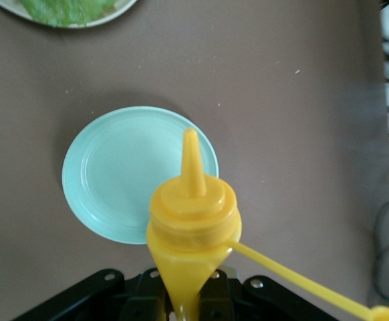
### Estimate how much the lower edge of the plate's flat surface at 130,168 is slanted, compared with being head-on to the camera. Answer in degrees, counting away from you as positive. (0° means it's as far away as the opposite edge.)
25

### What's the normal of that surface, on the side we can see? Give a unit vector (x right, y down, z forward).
[0.24, 0.39, -0.89]

